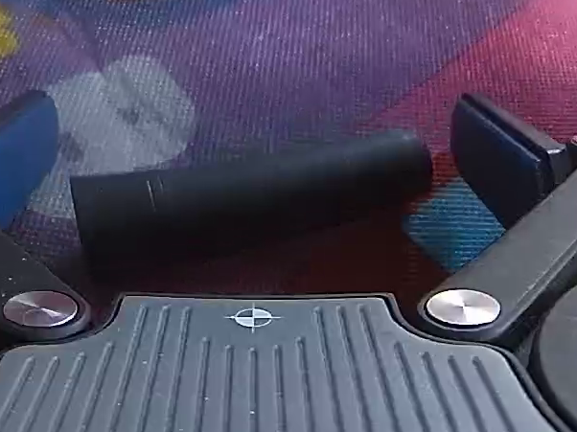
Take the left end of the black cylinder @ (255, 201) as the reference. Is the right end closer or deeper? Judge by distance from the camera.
deeper
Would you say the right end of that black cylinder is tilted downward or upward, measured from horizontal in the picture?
up
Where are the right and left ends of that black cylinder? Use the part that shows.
(429, 156) and (78, 235)
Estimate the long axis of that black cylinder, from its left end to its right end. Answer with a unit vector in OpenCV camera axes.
x=0.90, y=-0.23, z=0.37
